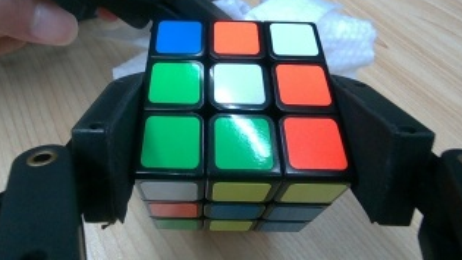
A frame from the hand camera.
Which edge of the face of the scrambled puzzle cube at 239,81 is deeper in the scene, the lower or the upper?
Upper.
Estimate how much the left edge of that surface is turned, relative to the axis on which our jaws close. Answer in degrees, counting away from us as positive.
0
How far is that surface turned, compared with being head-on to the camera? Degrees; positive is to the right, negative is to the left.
7
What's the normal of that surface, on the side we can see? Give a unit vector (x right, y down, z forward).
(0.08, -0.46, -0.88)
